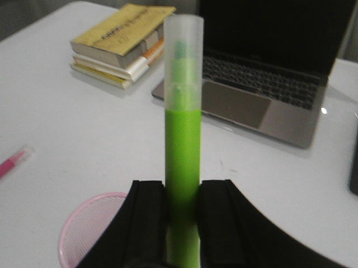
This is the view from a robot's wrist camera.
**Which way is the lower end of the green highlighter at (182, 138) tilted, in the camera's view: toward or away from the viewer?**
Away from the viewer

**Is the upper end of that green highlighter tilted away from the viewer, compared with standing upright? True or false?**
True

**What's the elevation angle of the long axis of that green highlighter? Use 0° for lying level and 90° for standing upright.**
55°

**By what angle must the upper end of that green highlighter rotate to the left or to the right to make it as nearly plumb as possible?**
Turn it 4° to the left

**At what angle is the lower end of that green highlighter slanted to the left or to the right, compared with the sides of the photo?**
0°

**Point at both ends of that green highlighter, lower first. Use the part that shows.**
(181, 267) and (183, 14)

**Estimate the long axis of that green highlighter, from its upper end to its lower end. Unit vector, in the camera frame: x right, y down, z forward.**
(-0.01, 0.98, 0.22)

